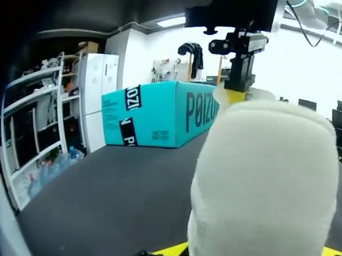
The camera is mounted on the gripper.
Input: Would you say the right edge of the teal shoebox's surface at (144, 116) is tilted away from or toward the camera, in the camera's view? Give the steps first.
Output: Normal (right, down, forward): x=-0.49, y=0.21, z=-0.84
Result: Toward
